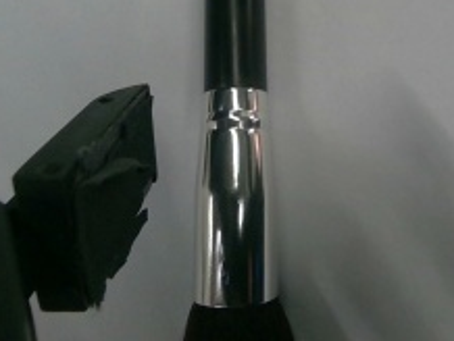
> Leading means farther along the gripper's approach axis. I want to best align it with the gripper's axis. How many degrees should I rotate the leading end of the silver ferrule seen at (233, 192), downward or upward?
turn it 57° downward
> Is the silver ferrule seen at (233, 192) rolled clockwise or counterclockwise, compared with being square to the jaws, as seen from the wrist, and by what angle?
2° counterclockwise
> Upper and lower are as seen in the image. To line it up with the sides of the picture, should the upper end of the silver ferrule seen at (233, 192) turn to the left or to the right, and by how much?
0°
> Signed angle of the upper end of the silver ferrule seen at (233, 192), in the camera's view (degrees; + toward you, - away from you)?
-3
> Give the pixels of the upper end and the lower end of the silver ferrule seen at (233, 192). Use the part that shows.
(233, 88) and (233, 305)
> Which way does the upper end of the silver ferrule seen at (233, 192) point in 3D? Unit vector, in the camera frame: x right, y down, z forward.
x=0.00, y=-1.00, z=0.09
